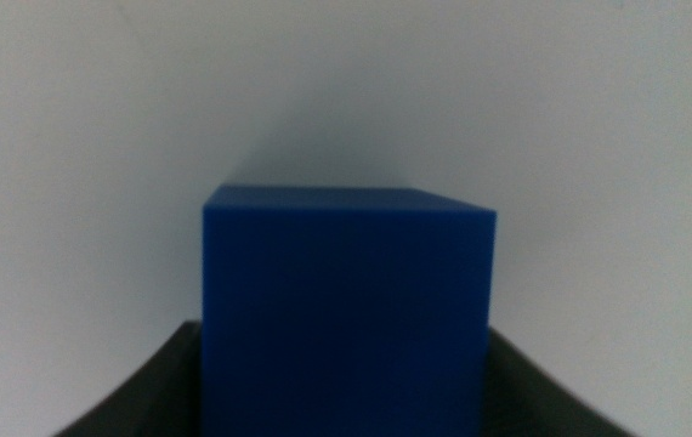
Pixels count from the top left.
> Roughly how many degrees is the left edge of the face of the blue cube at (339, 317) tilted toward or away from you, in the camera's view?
toward me by 7°
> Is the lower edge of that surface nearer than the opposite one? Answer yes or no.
no
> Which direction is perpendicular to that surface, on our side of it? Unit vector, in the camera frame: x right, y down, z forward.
x=0.13, y=0.10, z=-0.99
